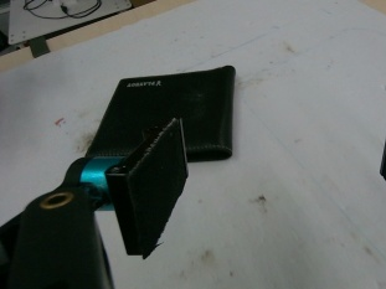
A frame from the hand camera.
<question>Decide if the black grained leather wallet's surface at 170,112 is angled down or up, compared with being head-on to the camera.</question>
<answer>Up</answer>
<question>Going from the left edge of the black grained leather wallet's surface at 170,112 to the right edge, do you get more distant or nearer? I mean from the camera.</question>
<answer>Nearer</answer>
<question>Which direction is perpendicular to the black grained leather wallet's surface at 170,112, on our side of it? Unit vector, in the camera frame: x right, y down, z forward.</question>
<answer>[-0.29, -0.60, -0.74]</answer>
